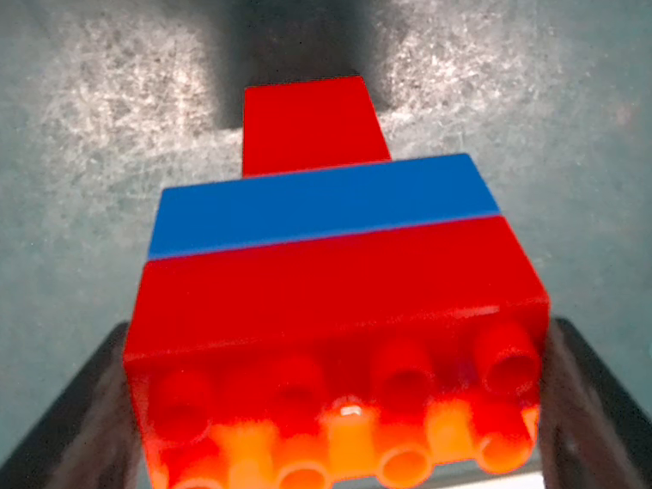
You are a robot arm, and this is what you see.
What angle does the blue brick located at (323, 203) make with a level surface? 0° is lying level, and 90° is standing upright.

1°

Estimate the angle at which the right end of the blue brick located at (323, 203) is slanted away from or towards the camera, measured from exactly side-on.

away from the camera by 3°

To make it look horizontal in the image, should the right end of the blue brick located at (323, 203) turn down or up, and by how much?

turn it down by 8°

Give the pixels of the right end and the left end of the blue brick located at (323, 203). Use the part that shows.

(493, 180) and (147, 227)

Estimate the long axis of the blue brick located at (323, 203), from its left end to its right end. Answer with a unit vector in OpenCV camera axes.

[0.99, -0.13, 0.05]

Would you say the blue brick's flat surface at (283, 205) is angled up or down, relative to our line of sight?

up

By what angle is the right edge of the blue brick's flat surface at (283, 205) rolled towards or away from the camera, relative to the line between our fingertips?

towards the camera by 2°

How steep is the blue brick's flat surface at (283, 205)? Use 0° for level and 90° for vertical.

83°

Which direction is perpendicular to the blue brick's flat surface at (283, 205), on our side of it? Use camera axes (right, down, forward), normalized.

[-0.04, -0.69, -0.73]

